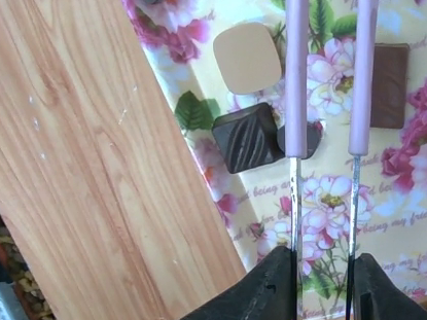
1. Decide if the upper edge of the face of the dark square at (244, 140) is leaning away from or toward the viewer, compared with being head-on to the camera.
Toward.
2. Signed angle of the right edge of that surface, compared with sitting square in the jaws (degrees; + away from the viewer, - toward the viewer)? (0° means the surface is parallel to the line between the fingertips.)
-6
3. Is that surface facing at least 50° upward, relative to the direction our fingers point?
No.
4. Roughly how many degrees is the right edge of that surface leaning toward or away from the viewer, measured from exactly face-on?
19° toward.
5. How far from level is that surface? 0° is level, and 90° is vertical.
3°.
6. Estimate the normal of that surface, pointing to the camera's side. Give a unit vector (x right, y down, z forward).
(-0.38, 0.26, -0.89)
